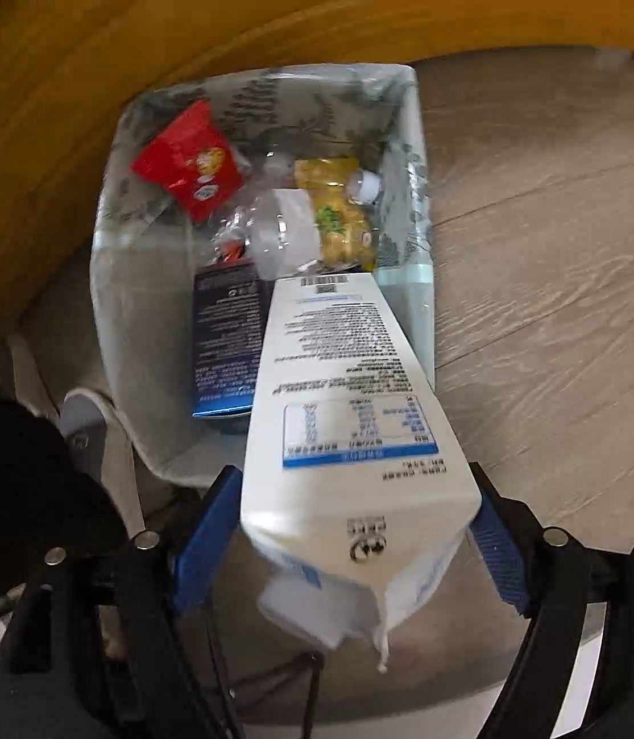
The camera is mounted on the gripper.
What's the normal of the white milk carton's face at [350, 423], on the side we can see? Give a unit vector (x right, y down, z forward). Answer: (-0.08, -0.82, -0.57)
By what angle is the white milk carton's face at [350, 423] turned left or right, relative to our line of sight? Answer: 2° left
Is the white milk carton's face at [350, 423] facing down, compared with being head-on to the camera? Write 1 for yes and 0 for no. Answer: 0
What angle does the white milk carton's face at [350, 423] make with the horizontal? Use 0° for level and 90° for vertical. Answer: 64°
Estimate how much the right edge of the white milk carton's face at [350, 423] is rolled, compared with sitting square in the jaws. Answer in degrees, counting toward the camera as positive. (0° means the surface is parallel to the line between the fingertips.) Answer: 1
